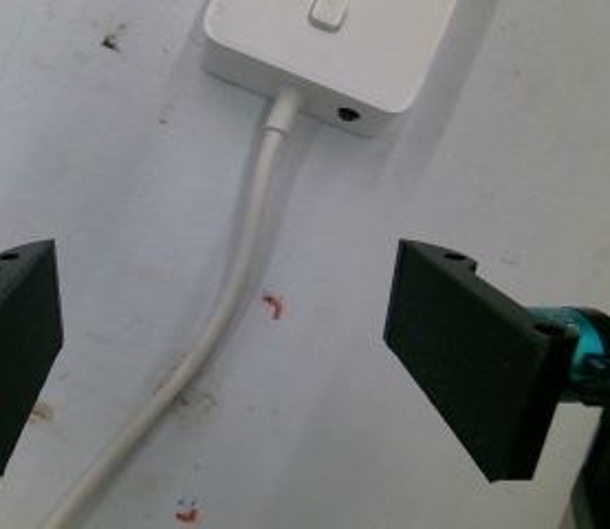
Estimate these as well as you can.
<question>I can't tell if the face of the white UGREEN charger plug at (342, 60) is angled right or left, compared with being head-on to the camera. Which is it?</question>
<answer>right</answer>
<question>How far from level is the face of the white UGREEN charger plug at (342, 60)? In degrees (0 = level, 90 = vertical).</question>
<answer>0°</answer>
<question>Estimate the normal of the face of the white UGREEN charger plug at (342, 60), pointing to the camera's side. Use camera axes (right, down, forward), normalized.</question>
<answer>x=0.22, y=-0.04, z=-0.97</answer>
